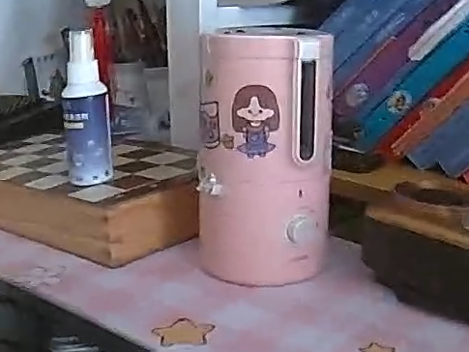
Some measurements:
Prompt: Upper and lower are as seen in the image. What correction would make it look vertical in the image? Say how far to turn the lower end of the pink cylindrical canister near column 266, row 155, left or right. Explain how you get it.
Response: Ends: lower column 265, row 284; upper column 267, row 27
Result: 0°.

